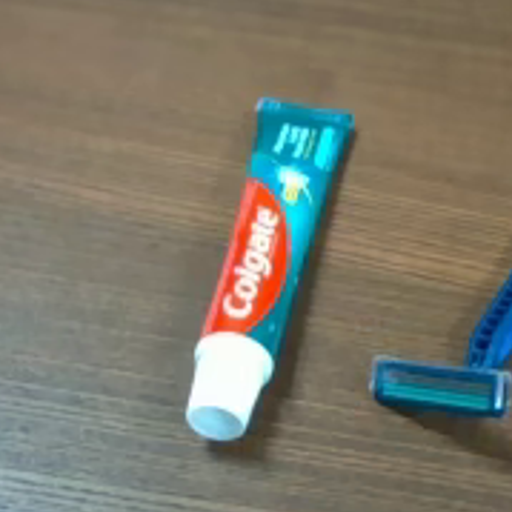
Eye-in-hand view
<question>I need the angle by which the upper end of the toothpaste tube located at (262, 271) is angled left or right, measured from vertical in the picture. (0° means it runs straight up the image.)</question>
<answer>17 degrees right</answer>
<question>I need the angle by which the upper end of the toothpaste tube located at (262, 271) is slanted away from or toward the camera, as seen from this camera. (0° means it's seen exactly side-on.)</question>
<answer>46 degrees away</answer>
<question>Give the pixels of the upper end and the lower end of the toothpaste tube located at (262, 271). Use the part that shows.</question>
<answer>(314, 101) and (211, 440)</answer>
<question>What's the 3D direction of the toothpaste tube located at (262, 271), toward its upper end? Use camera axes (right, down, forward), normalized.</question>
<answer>[0.21, -0.68, 0.71]</answer>
